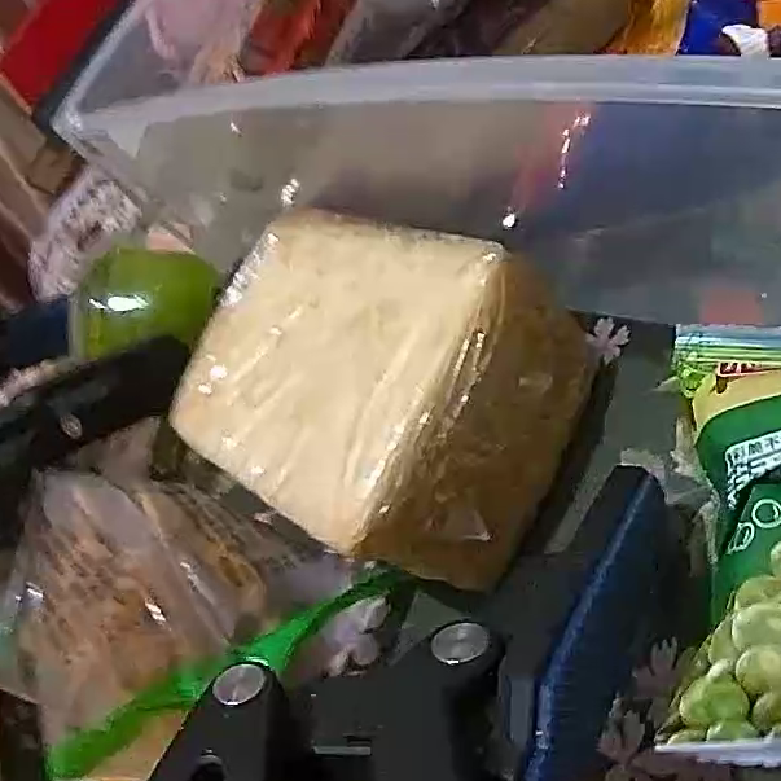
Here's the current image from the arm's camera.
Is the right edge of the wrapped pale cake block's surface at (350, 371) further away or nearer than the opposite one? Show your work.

Normal (right, down, forward): [-0.63, -0.43, -0.65]
Result: nearer

